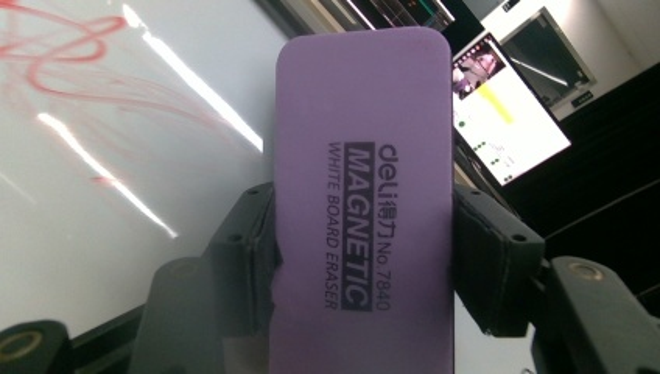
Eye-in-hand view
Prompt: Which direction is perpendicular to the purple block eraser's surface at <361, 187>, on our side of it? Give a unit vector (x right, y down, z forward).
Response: x=-0.13, y=0.03, z=-0.99

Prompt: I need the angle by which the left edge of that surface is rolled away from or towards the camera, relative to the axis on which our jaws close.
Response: 8° away from the camera

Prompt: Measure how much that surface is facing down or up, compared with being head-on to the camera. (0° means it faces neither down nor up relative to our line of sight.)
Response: 2° down

